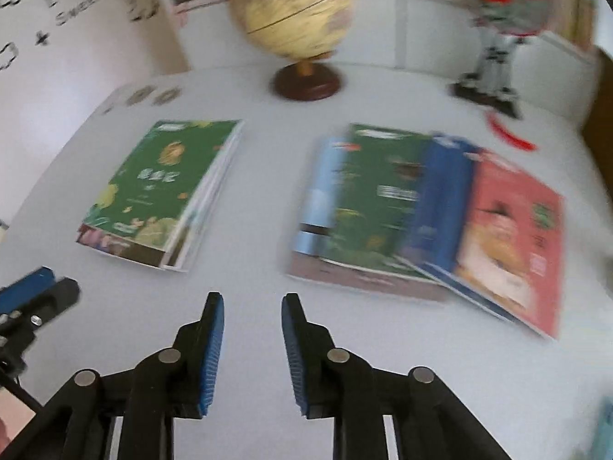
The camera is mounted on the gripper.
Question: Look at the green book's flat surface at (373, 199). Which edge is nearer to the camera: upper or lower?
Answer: the lower edge

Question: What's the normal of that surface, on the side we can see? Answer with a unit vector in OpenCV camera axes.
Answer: [-0.08, -0.53, -0.85]

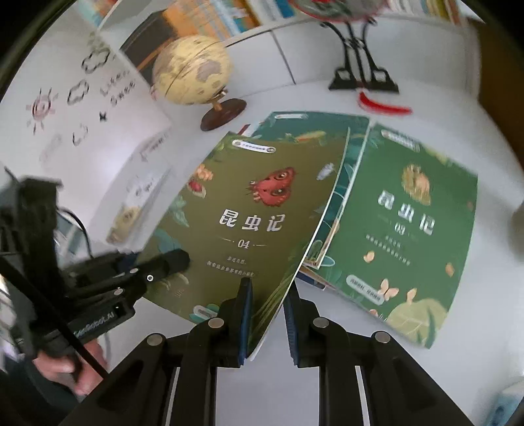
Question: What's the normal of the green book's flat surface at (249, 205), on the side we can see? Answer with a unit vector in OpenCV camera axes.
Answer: [-0.16, -0.54, -0.82]

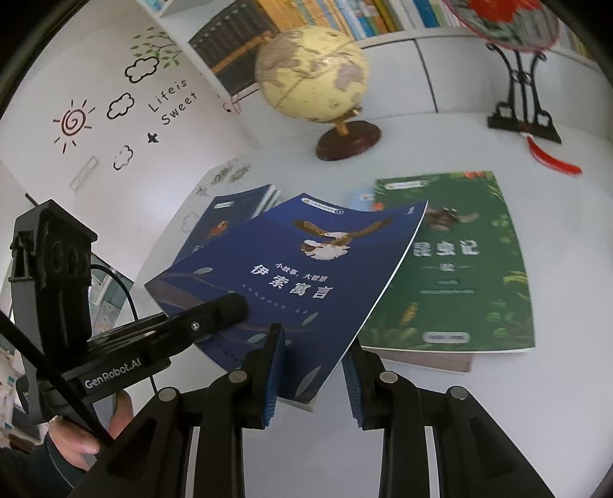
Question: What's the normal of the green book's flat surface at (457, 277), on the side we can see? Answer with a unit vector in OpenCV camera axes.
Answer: [-0.47, -0.57, -0.68]

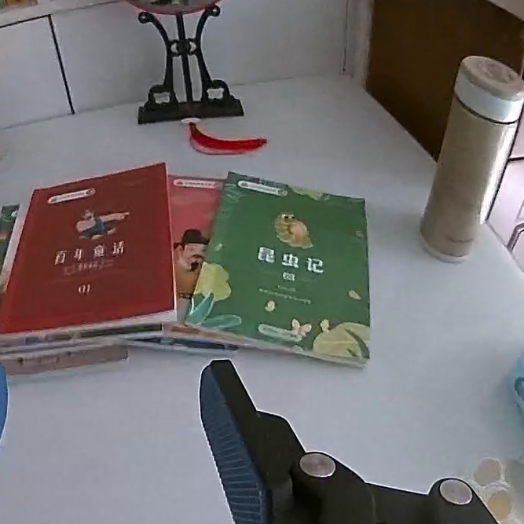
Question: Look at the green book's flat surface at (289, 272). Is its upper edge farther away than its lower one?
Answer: yes

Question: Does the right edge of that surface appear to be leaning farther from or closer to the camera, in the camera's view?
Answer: farther

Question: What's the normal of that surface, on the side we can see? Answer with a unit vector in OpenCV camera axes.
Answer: [0.16, -0.69, -0.71]

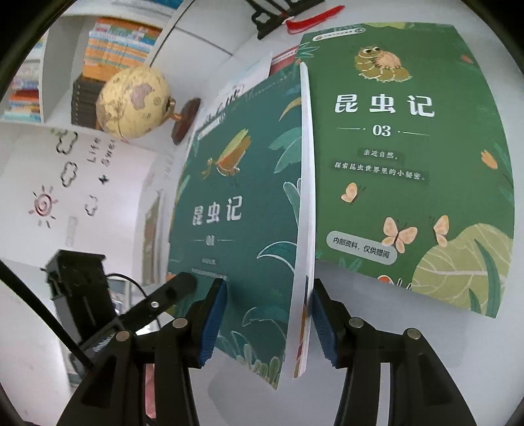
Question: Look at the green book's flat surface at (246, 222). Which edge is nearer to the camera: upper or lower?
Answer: the lower edge

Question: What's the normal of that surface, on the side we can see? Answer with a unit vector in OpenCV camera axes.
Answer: [-0.65, -0.25, -0.72]

